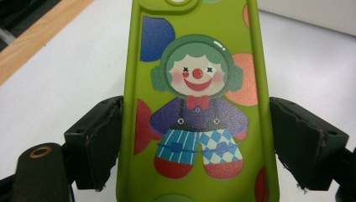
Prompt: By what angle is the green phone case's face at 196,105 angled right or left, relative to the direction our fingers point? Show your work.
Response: Normal (right, down, forward): x=0.00, y=-0.24, z=-0.97
Fingers: x=0.00, y=-0.30, z=0.95
Result: 0°.

